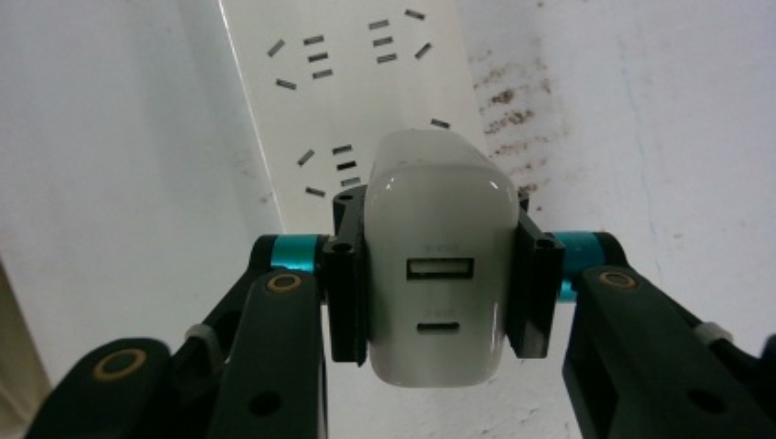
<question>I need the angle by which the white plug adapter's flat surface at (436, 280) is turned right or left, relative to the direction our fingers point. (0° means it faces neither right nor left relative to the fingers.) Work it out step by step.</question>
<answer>Normal (right, down, forward): (0.02, 0.27, -0.96)
Fingers: (-0.01, -0.31, 0.95)
Result: right by 1°</answer>
